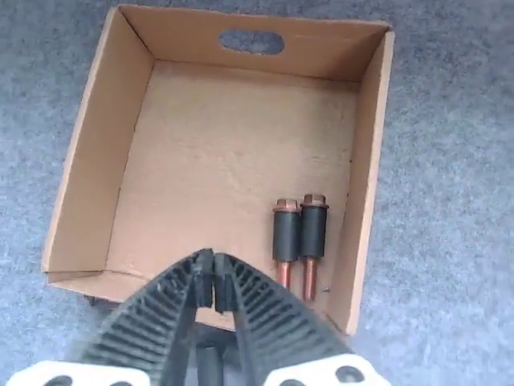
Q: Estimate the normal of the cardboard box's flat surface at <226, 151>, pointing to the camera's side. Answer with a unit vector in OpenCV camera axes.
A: x=-0.11, y=-0.18, z=-0.98
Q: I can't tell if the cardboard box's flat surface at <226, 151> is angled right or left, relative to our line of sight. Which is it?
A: Left.
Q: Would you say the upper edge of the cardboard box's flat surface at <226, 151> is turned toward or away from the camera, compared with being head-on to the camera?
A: Away.
